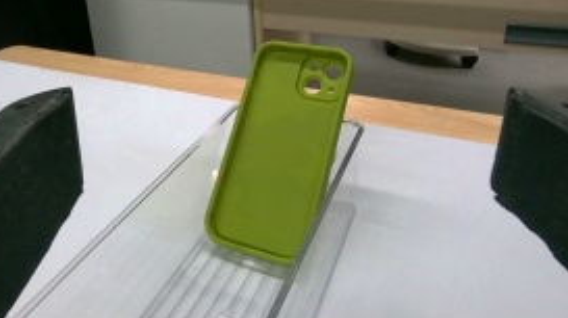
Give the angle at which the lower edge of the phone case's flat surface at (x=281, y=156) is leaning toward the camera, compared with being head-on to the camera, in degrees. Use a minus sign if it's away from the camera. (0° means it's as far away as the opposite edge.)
14
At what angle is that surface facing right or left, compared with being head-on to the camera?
left by 14°
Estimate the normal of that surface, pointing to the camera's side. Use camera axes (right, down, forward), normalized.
[-0.22, -0.24, -0.94]
